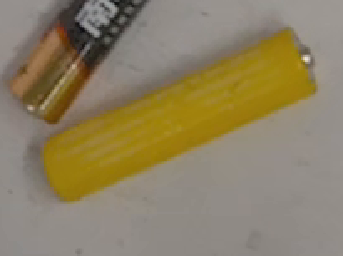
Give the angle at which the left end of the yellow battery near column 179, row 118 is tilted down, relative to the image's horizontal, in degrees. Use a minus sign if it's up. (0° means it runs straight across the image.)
25
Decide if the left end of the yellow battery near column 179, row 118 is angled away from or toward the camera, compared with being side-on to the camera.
Away.
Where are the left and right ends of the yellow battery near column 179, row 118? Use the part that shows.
column 48, row 178 and column 310, row 58
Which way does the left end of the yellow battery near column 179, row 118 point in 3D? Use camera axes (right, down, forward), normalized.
x=-0.90, y=0.38, z=0.22
